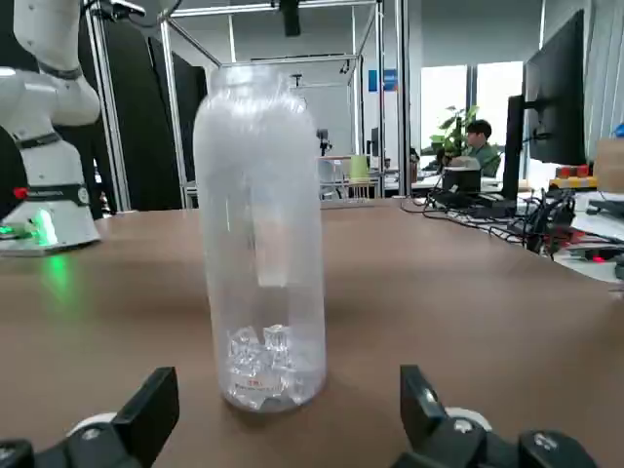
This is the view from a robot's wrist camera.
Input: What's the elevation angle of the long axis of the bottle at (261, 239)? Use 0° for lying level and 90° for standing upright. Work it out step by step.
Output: Ends: upper (257, 66); lower (266, 412)
Axis, lower to upper (right, down, forward): x=0.00, y=-0.98, z=-0.20
Up: x=-0.06, y=-0.98, z=-0.20
Result: 87 deg
